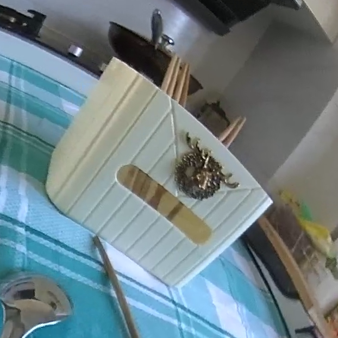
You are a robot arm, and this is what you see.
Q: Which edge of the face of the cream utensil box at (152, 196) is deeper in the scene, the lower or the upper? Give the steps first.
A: Normal (right, down, forward): (0.19, 0.39, -0.90)
Result: the lower edge
